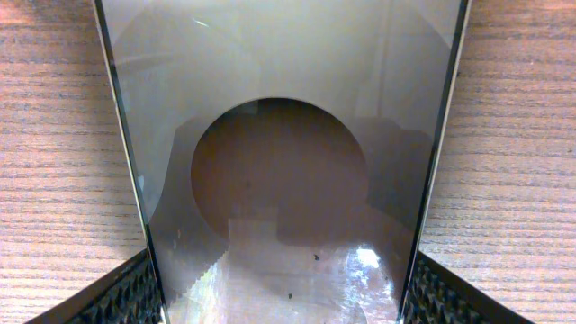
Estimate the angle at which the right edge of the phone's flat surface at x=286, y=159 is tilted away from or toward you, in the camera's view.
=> 1 degree toward me
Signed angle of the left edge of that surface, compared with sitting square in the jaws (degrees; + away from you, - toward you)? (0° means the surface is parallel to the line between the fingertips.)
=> 0
